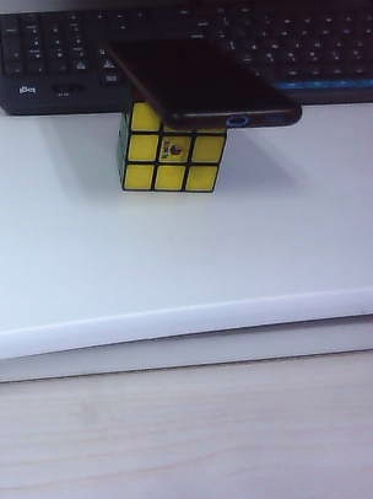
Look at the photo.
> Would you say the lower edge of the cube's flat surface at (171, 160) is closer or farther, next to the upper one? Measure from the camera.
Farther
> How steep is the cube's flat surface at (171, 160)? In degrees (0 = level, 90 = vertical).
90 degrees
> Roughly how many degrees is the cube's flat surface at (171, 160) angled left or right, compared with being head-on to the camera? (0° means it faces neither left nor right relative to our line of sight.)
Right by 10 degrees
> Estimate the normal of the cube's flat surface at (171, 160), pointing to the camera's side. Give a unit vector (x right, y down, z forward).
[0.17, 0.57, -0.80]
